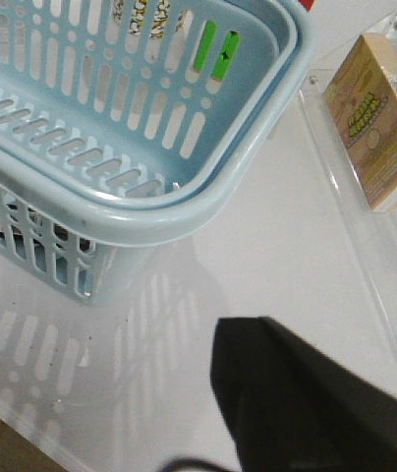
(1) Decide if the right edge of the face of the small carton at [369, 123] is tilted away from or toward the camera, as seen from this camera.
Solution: toward
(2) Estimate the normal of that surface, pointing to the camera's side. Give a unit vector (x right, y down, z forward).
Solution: [-0.94, -0.03, -0.34]
